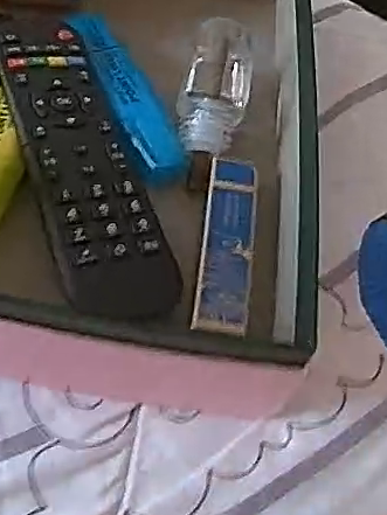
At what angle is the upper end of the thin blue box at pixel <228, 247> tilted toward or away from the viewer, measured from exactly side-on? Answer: 34 degrees away
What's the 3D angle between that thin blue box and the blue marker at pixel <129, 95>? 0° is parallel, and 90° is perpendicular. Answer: 32 degrees
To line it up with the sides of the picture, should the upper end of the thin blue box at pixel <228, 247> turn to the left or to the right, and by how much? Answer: turn it 6 degrees left
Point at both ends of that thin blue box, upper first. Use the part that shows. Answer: <236, 160> and <218, 334>
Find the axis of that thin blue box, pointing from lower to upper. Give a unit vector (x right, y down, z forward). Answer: [0.10, -0.84, 0.53]
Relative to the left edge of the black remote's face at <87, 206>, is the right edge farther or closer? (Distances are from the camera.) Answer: farther
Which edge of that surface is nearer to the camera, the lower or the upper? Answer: lower
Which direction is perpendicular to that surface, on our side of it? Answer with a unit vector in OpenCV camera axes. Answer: [0.30, -0.51, -0.81]
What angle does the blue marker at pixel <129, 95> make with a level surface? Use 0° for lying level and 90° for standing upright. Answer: 1 degree
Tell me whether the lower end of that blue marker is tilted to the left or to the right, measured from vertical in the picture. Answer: right
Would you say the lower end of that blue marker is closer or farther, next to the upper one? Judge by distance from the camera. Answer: closer
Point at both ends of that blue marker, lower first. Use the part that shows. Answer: <176, 180> and <81, 9>
